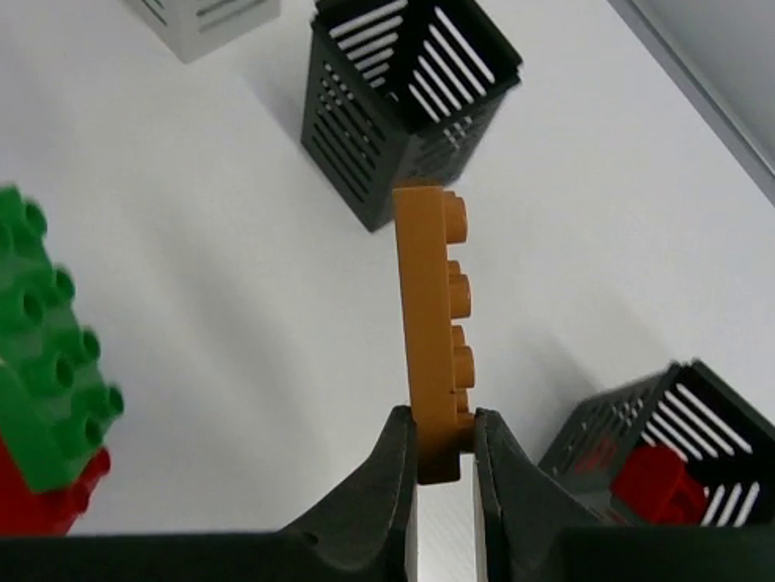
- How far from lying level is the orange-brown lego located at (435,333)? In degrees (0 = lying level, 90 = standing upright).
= 27°
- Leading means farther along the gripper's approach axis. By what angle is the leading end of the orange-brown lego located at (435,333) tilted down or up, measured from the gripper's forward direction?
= 54° up
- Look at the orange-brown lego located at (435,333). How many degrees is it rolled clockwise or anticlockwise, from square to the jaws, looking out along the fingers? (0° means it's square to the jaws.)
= 7° anticlockwise
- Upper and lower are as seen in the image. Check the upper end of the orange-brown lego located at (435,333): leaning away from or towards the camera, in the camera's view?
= towards the camera
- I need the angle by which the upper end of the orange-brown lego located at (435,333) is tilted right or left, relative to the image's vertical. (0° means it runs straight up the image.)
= 7° left
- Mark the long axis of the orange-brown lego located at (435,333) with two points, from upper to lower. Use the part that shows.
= (418,185) and (452,480)
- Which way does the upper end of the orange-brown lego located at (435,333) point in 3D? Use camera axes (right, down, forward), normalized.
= (-0.12, -0.98, -0.15)
